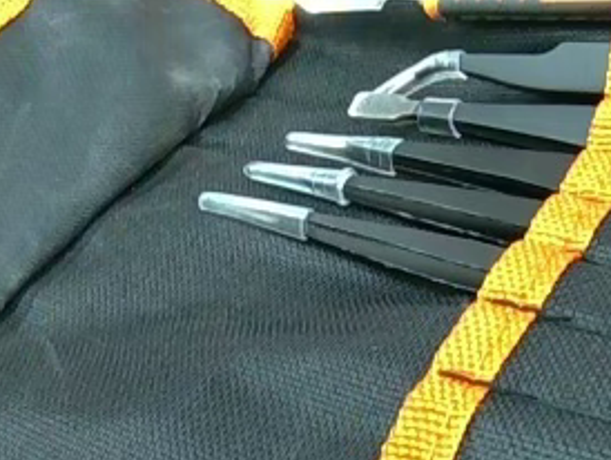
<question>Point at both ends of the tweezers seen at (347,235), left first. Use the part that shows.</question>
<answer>(199,198) and (495,272)</answer>
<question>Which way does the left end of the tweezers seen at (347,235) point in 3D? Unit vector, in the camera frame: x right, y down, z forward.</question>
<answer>(-0.83, -0.21, 0.51)</answer>
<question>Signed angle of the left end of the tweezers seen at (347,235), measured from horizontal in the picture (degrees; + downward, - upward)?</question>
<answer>-14</answer>
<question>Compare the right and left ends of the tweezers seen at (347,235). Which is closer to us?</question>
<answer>The right end.</answer>
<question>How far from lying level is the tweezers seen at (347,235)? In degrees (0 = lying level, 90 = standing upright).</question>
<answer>3 degrees.</answer>
